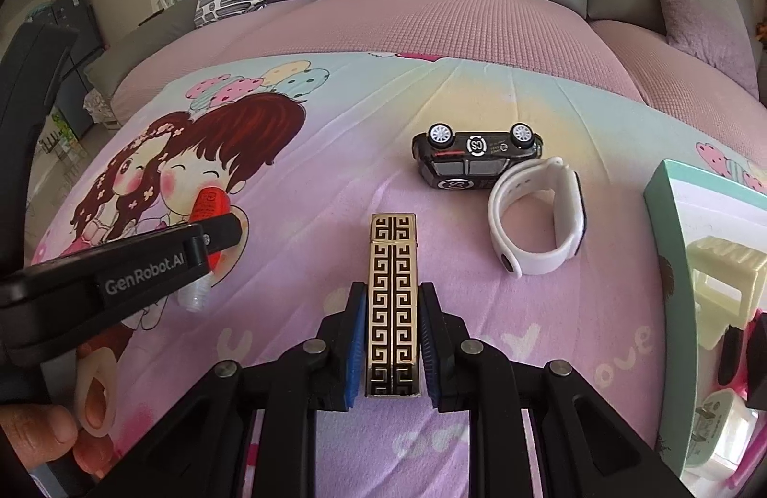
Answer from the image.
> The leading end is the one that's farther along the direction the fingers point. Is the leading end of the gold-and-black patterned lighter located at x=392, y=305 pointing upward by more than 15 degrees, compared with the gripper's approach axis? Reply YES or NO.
YES
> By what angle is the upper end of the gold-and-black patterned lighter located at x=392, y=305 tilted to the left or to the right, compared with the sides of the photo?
to the right by 1 degree
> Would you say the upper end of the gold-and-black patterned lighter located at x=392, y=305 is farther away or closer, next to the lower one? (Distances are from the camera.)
farther away
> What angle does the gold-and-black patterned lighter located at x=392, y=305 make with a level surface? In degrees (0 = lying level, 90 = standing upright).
4 degrees
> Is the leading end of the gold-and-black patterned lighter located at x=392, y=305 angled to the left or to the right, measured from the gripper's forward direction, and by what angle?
to the right by 1 degree
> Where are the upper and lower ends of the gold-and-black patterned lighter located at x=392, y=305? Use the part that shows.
x=393, y=213 and x=390, y=396
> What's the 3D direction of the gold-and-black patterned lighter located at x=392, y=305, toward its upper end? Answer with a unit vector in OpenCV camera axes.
(0.03, -0.84, 0.54)
